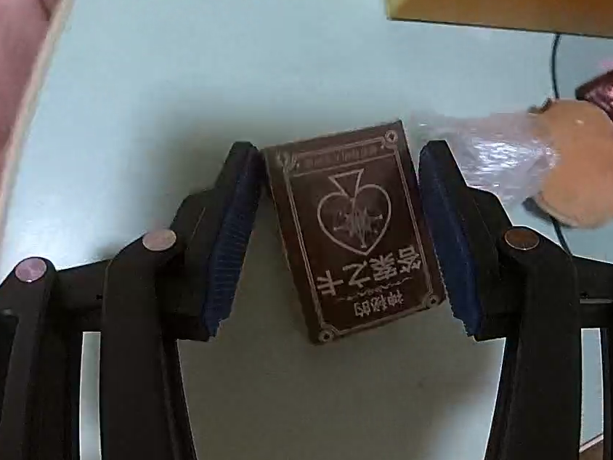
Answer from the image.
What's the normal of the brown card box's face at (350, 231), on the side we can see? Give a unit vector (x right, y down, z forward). [0.20, 0.03, -0.98]
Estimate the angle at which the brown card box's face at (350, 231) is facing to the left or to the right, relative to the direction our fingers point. right by 19 degrees
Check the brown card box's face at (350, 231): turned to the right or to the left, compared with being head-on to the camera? right
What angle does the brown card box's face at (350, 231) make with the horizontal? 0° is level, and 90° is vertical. 7 degrees
